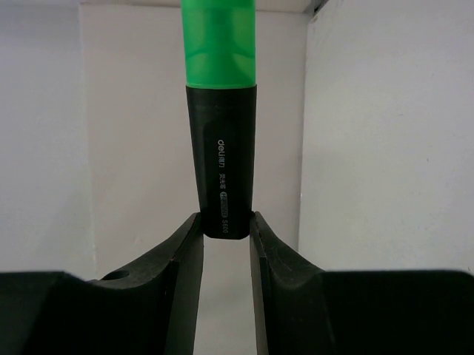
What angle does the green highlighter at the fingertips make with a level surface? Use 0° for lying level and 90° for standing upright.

3°.

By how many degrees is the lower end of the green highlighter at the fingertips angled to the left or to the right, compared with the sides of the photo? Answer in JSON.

{"direction": "right", "degrees": 1}

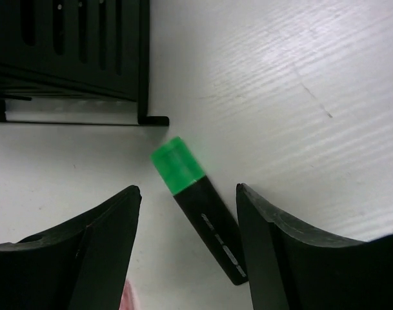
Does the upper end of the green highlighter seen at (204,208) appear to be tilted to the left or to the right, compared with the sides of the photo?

Left.

